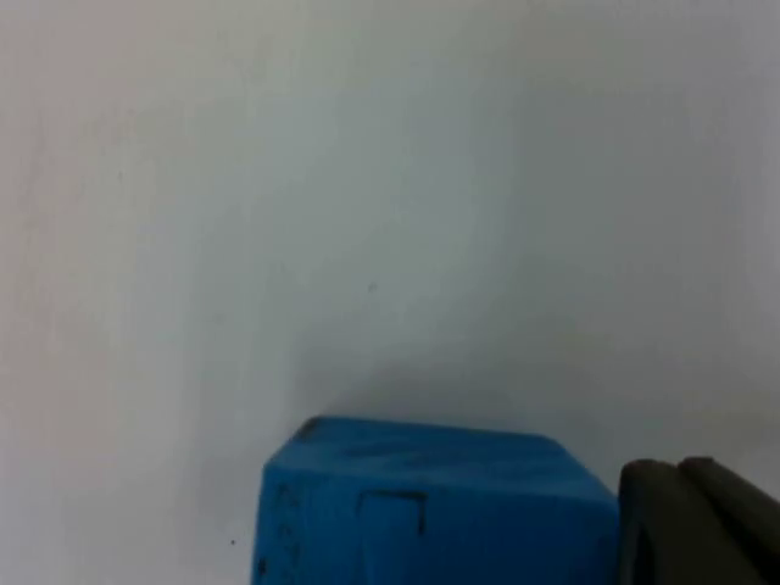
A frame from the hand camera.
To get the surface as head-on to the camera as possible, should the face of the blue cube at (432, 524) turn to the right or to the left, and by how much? 0°.
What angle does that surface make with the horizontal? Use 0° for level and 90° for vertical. 5°.
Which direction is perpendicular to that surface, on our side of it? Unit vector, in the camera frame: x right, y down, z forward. (-0.06, -0.14, -0.99)
